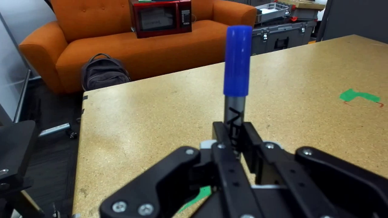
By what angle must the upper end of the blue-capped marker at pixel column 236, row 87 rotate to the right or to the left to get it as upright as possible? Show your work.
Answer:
Ends: upper column 240, row 25; lower column 232, row 145
Axis, lower to upper (right, down, forward): (0.03, -0.98, -0.21)
Up: (-0.06, -0.81, -0.58)
Result: Turn it left by 1°.
